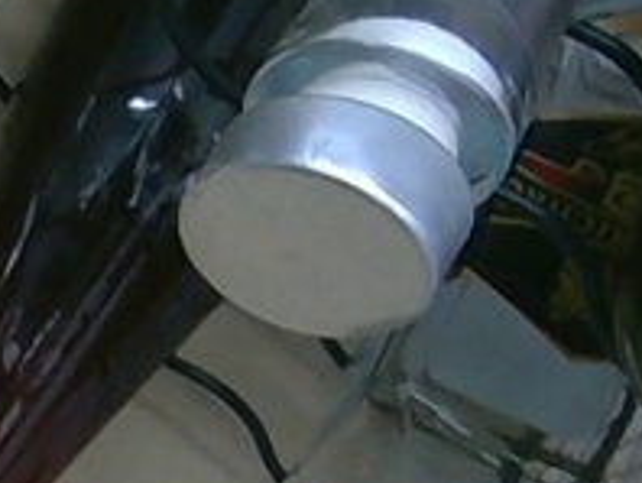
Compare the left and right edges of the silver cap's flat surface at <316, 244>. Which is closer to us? Right.
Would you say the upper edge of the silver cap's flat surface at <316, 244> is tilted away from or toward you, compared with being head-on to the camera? Toward.
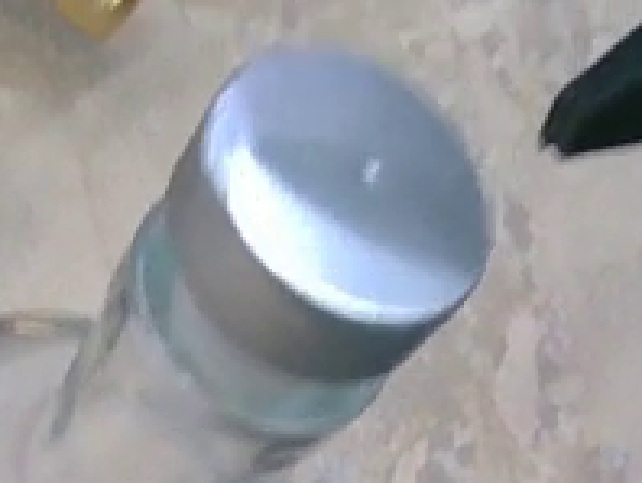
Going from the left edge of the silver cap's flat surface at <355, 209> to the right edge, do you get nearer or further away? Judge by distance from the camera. Further away.
